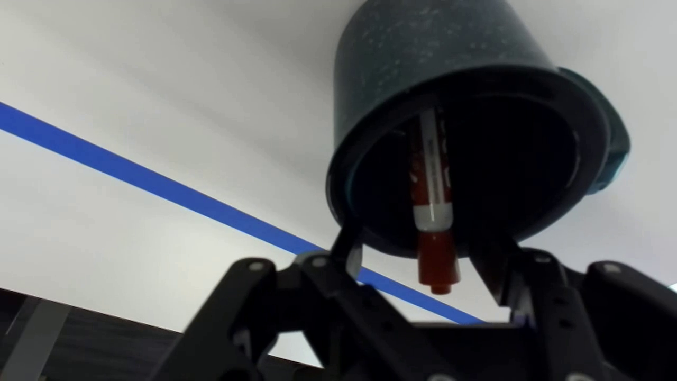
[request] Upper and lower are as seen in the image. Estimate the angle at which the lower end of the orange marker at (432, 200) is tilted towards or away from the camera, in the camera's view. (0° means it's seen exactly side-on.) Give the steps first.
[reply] Ends: lower (440, 294); upper (425, 109)
Axis, upper to lower (right, down, forward): x=0.10, y=0.99, z=0.07
Result: away by 7°
